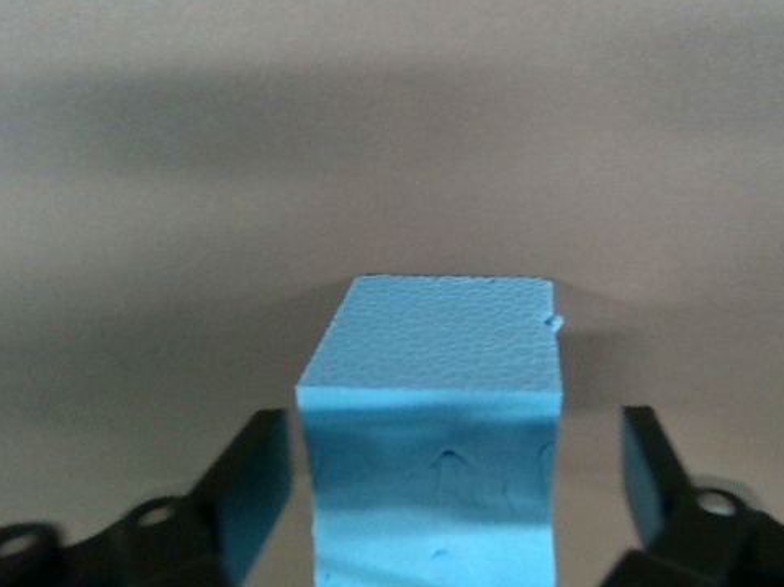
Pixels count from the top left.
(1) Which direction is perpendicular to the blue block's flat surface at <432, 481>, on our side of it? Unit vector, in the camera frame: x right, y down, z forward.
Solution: [-0.20, 0.41, -0.89]
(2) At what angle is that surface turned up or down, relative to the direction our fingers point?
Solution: 9 degrees down
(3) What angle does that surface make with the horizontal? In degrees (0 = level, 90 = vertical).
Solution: 1 degree
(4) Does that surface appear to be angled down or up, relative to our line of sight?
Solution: down
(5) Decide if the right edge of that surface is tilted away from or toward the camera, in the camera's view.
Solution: toward
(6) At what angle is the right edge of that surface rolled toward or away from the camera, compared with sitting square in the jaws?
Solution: 4 degrees toward
